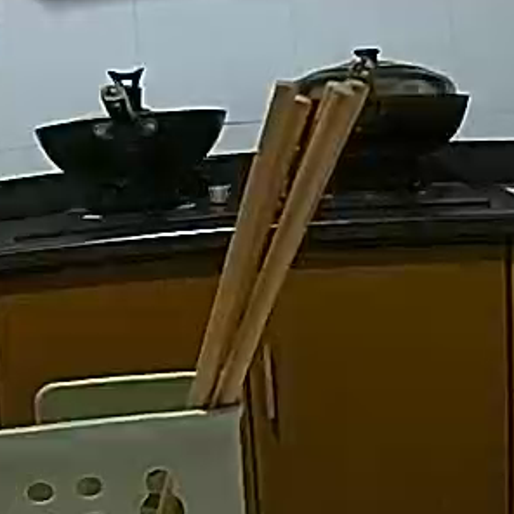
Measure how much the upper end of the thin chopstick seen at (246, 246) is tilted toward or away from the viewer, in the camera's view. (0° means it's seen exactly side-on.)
21° toward the viewer

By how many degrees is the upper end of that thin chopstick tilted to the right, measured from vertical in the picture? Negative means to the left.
18

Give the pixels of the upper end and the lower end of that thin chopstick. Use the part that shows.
(298, 86) and (196, 408)

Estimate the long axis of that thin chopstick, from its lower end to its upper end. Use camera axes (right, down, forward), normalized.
(0.28, -0.89, -0.36)

